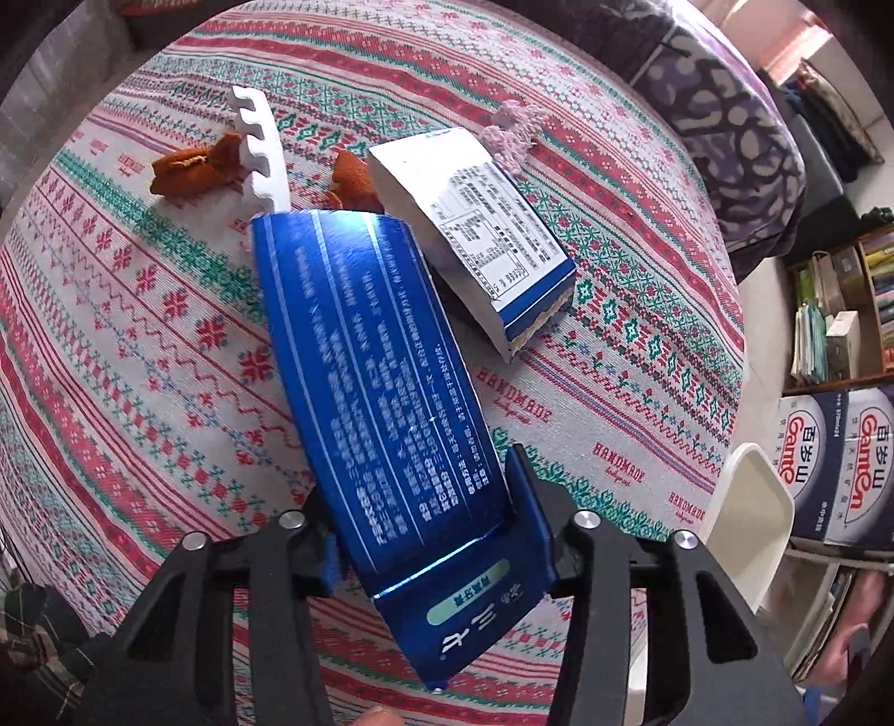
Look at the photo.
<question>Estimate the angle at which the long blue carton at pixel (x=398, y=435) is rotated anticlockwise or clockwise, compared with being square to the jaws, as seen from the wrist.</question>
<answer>21 deg anticlockwise</answer>
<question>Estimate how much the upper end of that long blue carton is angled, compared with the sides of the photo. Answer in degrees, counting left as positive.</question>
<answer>21</answer>
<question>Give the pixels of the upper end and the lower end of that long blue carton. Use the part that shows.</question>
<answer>(x=317, y=194) and (x=502, y=665)</answer>
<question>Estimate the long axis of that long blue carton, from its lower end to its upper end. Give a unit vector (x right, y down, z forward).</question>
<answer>x=-0.34, y=-0.94, z=-0.01</answer>
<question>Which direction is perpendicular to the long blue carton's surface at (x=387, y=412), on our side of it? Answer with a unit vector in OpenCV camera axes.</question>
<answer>x=0.54, y=-0.18, z=-0.82</answer>
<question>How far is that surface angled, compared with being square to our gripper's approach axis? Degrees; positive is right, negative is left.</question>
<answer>34</answer>
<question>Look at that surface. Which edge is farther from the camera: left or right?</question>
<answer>right</answer>
